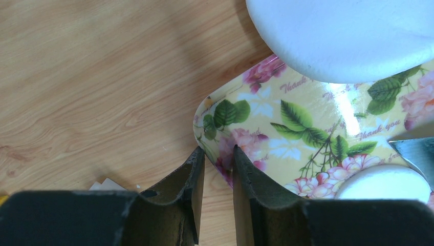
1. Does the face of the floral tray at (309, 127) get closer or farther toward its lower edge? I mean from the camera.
farther
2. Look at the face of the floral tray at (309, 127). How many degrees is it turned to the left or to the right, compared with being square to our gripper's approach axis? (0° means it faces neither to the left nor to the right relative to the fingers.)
6° left
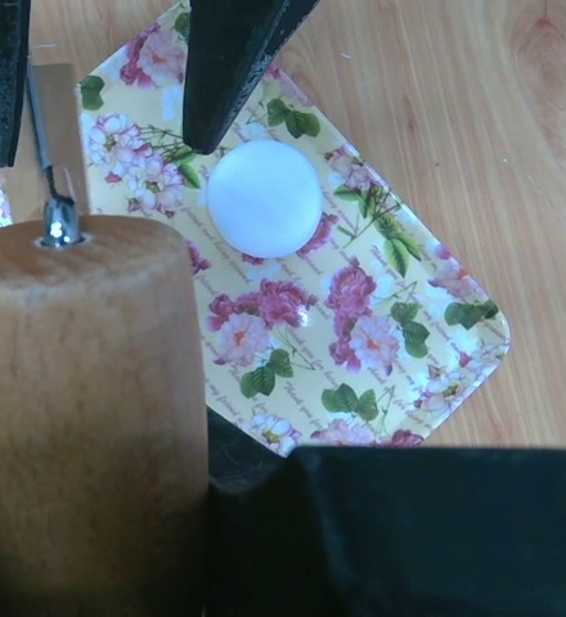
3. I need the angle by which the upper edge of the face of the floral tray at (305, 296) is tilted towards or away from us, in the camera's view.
6° away
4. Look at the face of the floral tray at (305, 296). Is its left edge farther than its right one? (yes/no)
no
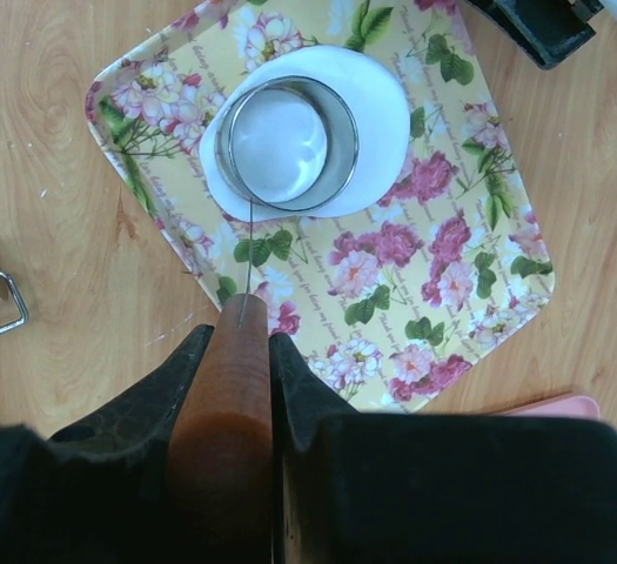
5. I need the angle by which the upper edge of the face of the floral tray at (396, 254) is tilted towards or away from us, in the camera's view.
15° towards
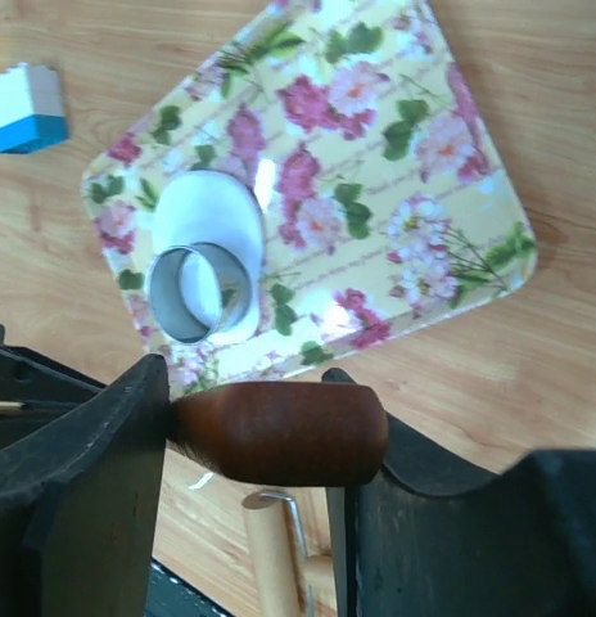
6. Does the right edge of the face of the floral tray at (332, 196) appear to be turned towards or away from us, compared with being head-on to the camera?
towards
